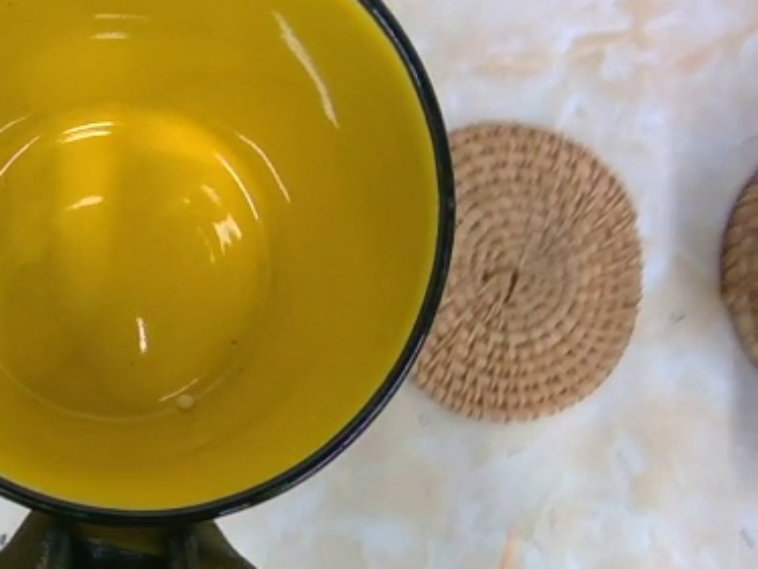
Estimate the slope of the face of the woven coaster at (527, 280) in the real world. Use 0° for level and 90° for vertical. 0°.
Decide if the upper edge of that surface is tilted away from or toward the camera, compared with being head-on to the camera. Away.
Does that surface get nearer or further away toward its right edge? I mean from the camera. Further away.
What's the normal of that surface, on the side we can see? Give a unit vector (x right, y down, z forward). [0.42, -0.14, -0.90]
